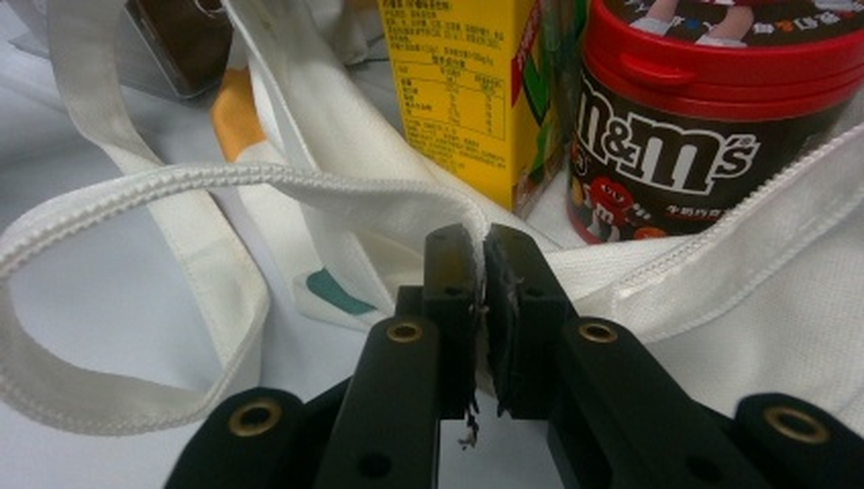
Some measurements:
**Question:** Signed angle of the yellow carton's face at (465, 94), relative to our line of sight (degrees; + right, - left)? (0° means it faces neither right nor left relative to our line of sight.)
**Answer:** -37

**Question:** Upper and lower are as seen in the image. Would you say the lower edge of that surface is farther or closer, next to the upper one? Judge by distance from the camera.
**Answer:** farther

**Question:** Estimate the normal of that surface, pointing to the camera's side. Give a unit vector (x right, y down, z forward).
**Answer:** x=-0.59, y=0.62, z=-0.52

